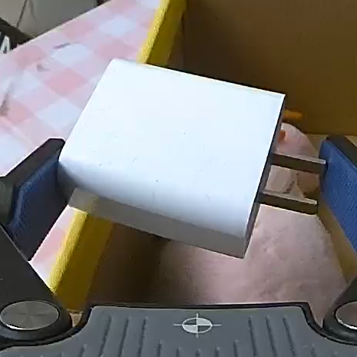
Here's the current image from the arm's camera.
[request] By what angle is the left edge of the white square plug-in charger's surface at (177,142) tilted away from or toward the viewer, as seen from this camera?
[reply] 4 deg away.
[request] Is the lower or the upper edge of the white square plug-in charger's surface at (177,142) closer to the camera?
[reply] Lower.
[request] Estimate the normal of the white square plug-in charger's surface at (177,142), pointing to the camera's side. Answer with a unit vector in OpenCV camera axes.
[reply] [-0.06, -0.49, -0.87]
